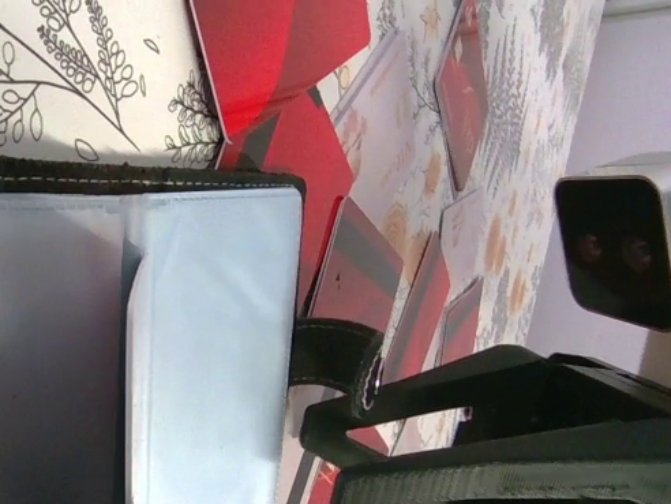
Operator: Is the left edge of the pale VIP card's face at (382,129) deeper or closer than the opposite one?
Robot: closer
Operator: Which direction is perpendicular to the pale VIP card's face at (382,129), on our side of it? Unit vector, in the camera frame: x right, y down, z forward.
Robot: (0.92, 0.11, -0.37)
